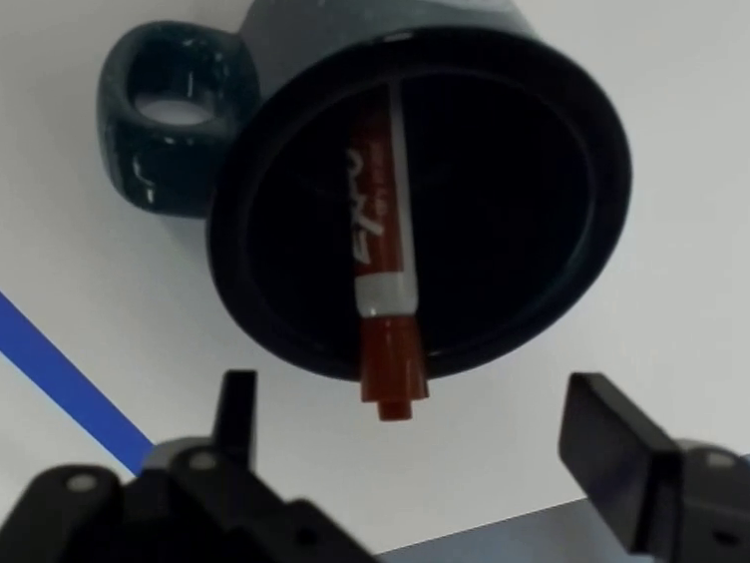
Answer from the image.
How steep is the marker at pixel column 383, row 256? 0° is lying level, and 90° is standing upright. 44°
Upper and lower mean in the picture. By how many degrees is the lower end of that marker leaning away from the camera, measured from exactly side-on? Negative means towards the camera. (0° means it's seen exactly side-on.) -6
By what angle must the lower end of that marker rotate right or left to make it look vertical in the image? Turn it left by 4°
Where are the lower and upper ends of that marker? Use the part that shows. column 395, row 420 and column 371, row 85
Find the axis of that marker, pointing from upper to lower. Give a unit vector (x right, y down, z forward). [0.07, 1.00, -0.06]
